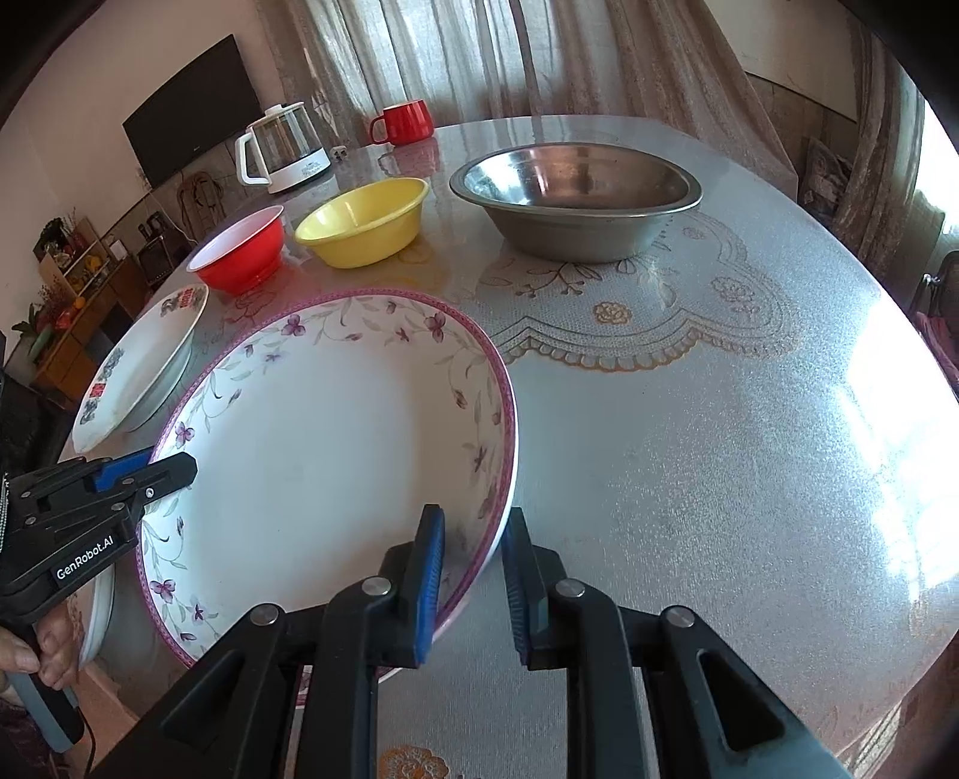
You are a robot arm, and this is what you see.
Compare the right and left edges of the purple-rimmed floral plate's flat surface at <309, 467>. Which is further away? left
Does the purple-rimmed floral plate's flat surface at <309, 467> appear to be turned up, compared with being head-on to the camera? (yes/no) yes
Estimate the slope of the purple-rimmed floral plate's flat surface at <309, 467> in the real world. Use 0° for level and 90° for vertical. 2°
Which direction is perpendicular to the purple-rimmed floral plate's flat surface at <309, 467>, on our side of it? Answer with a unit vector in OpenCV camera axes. x=-0.16, y=-0.59, z=-0.79
